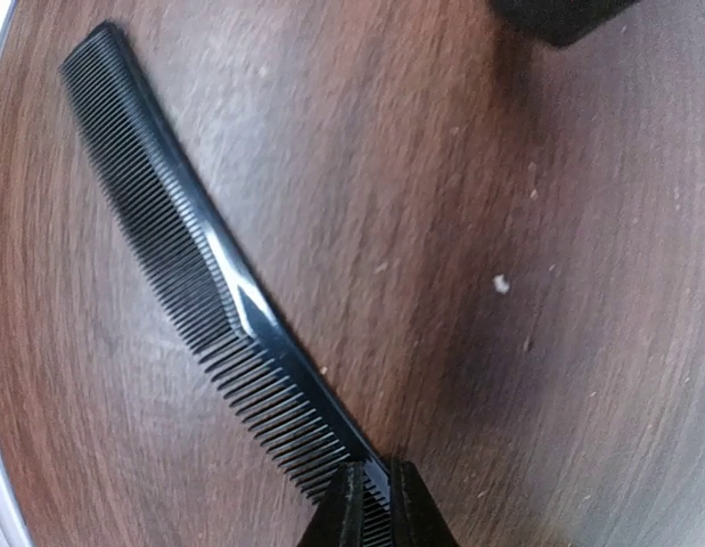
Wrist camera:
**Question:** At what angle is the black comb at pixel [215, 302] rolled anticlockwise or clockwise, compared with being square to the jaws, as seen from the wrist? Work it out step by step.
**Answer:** Ends: upper [76, 36]; lower [402, 535]
Axis, lower to upper (right, down, forward): [-0.52, -0.84, -0.17]
Fingers: [0.05, -0.41, 0.91]
Result: anticlockwise by 30°

